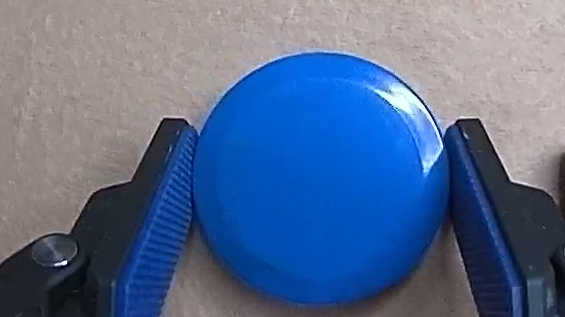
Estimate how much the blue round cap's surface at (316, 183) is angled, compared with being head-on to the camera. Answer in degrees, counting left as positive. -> 5
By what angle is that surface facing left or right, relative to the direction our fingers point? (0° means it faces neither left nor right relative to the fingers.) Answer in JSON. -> {"direction": "left", "degrees": 5}
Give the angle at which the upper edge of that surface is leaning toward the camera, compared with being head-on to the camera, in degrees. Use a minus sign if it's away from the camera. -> 4
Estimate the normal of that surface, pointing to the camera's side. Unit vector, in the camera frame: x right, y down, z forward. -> [-0.13, 0.02, -0.99]
